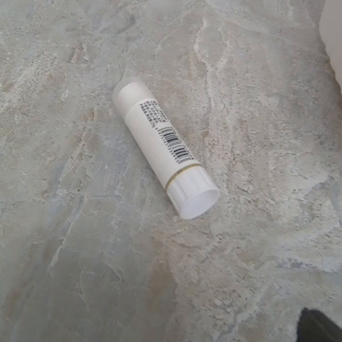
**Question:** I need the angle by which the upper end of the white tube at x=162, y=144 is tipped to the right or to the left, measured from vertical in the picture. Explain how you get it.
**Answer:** Ends: upper x=122, y=78; lower x=204, y=213
Result: To the left by 31 degrees.

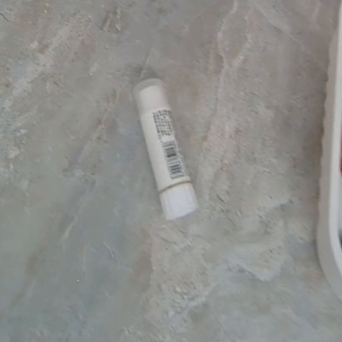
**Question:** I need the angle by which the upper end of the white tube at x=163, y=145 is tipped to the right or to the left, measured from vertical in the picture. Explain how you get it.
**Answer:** Ends: upper x=144, y=79; lower x=183, y=217
Result: To the left by 16 degrees.

